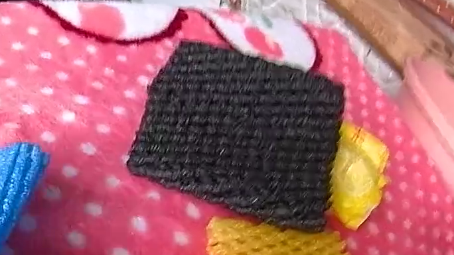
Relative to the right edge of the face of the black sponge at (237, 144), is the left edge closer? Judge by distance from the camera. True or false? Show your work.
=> Normal (right, down, forward): [0.19, -0.58, -0.79]
Result: true
